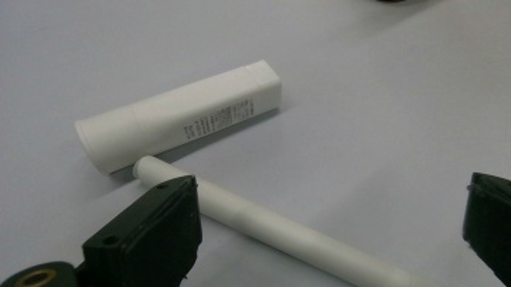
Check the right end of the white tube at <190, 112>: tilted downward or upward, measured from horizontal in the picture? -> upward
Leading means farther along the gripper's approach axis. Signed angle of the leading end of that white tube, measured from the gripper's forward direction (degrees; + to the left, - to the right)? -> -59
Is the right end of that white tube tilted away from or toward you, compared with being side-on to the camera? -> away from me
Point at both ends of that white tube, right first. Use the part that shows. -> <279, 79> and <86, 151>
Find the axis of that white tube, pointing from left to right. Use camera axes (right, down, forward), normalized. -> x=0.87, y=-0.39, z=0.30
